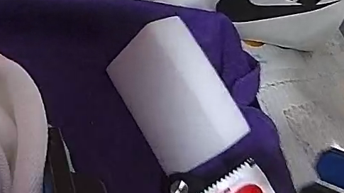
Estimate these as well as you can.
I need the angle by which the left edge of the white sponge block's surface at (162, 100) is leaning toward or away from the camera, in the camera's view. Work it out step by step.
Normal (right, down, forward): x=-0.56, y=0.26, z=-0.79
Result: 37 degrees away
